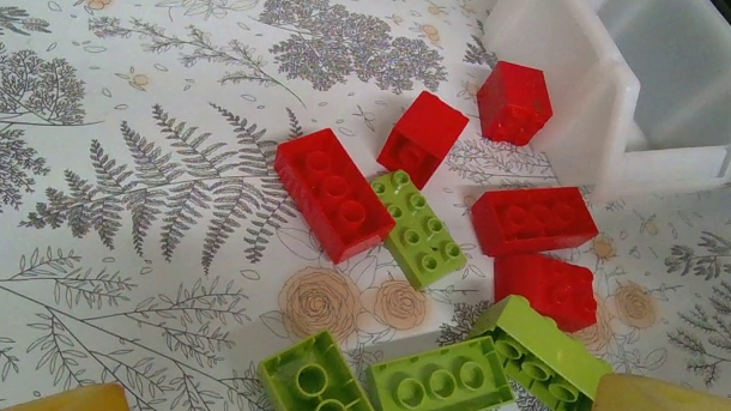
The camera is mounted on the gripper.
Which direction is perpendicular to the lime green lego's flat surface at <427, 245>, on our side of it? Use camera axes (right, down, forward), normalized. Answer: (0.25, -0.48, -0.84)
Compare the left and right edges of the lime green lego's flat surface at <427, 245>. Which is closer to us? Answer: The left edge.
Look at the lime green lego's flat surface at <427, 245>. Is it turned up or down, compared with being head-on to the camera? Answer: Up.
